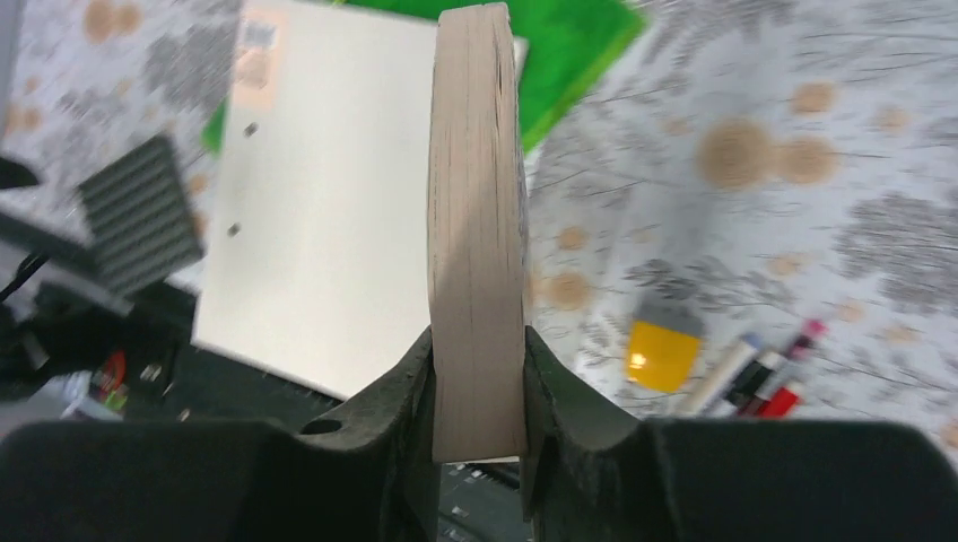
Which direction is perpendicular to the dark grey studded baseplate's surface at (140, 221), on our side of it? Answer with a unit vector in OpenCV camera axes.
[-0.30, 0.04, -0.95]

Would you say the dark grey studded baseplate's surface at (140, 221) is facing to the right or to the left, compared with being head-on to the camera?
left

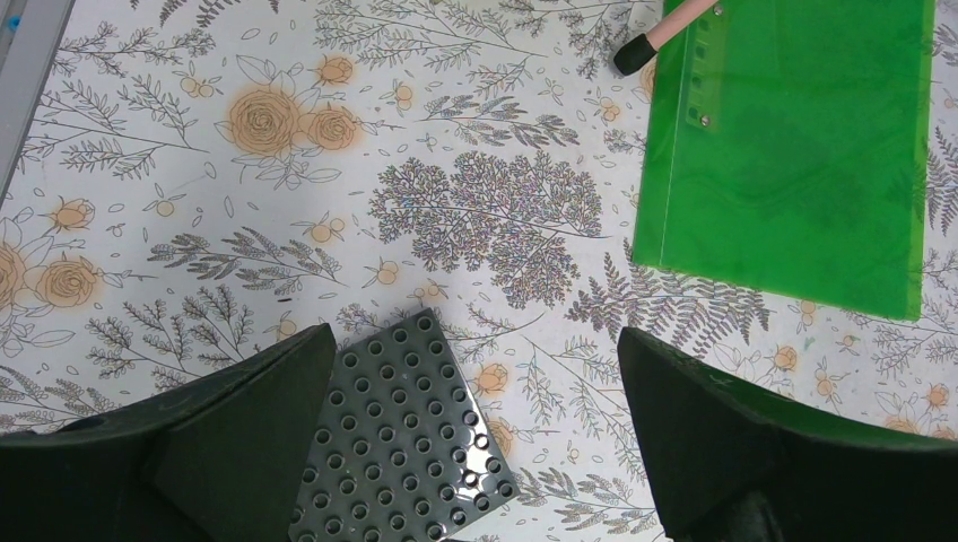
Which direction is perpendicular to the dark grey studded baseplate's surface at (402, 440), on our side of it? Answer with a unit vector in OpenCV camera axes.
[0.19, -0.10, -0.98]

